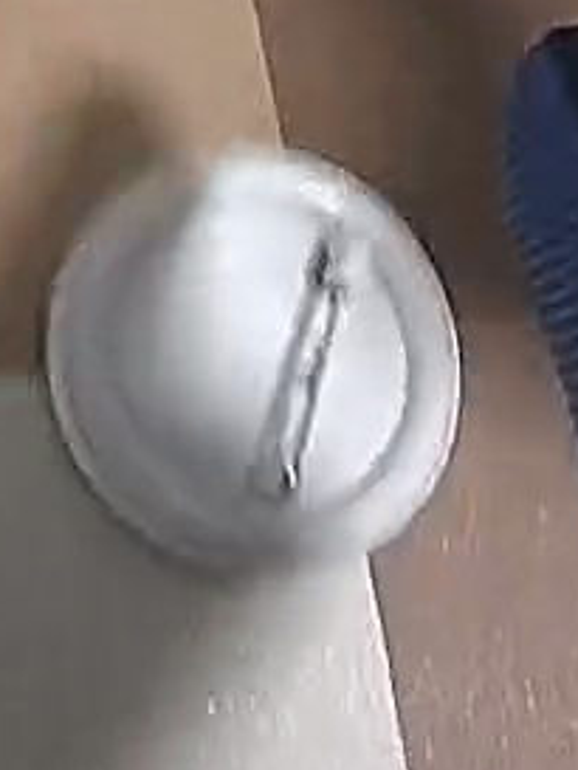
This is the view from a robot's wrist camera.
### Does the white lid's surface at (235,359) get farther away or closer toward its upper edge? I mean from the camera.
Farther away.

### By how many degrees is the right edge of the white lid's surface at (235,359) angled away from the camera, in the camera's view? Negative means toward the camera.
22

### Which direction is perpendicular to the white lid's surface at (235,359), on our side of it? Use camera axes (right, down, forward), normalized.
x=0.40, y=-0.13, z=-0.91

